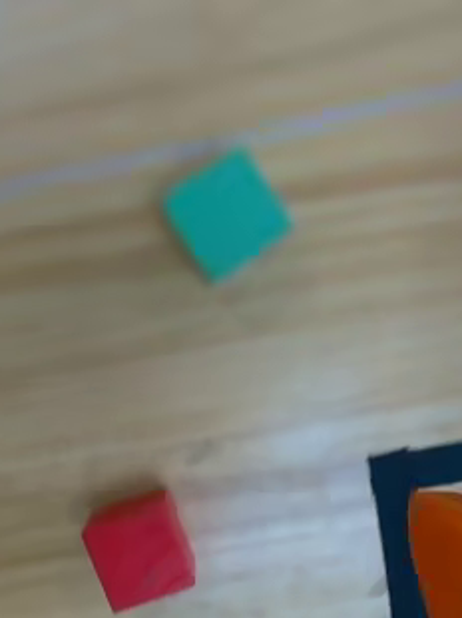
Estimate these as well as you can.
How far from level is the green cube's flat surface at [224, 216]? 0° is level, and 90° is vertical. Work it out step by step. Normal (right, down, forward): [0.05, -0.05, -1.00]
Up: [0.04, -0.03, -1.00]
Result: 1°
